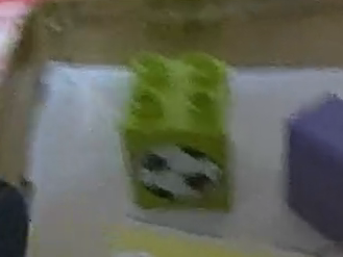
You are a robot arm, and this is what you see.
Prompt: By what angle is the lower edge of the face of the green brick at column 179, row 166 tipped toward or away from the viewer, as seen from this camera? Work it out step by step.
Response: Normal (right, down, forward): (-0.09, 0.68, -0.73)
Result: 47° away from the viewer

